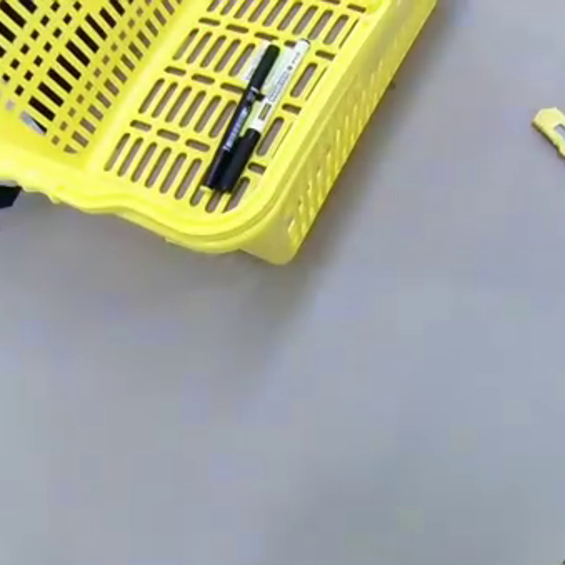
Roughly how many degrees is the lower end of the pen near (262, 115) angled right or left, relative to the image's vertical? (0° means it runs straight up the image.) 28° left.
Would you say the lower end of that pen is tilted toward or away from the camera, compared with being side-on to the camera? Toward.
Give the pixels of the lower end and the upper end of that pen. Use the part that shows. (223, 191) and (304, 40)
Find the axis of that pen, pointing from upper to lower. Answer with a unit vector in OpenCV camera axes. [-0.39, 0.90, -0.21]
